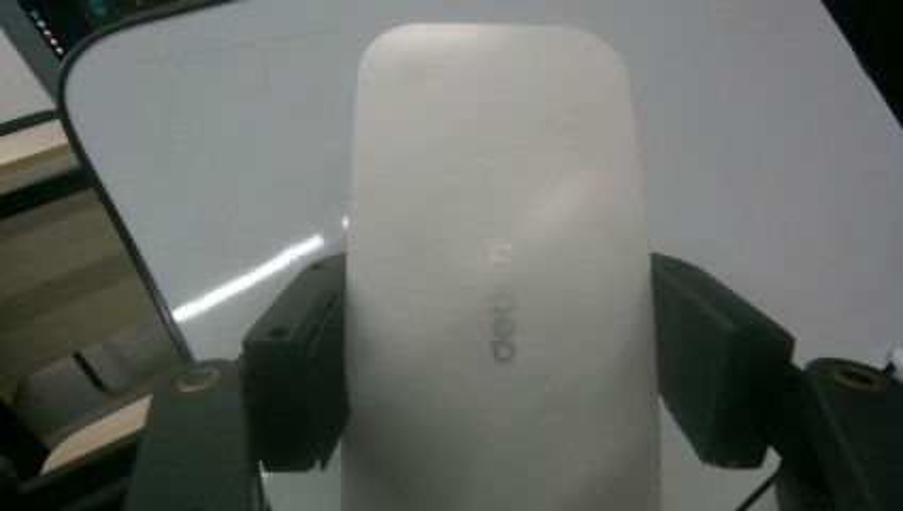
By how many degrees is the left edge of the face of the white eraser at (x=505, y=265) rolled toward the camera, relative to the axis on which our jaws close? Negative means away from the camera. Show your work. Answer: Normal (right, down, forward): x=0.02, y=-0.19, z=-0.98
Line between the fingertips: x=1.00, y=0.00, z=0.00
Result: 1
